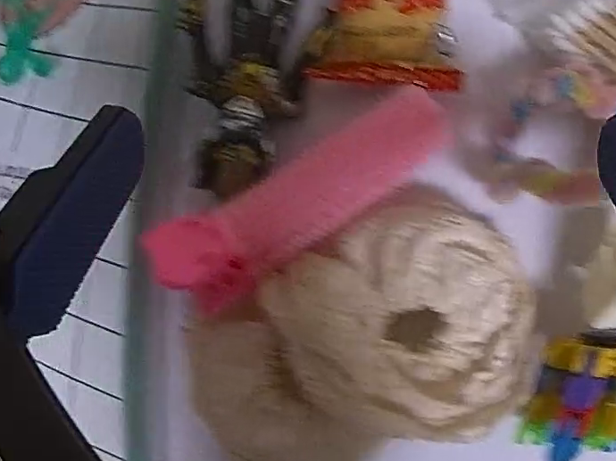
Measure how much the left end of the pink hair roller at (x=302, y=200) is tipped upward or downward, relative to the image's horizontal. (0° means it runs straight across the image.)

Down by 35 degrees

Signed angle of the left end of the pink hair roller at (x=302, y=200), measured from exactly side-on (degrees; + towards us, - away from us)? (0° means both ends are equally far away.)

2

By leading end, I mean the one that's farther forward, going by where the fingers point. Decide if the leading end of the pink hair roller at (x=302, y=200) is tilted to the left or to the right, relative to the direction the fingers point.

Right

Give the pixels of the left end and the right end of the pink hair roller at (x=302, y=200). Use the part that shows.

(x=161, y=291) and (x=438, y=99)

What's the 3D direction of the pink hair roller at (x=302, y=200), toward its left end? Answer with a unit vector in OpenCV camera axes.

x=-0.81, y=0.59, z=0.00

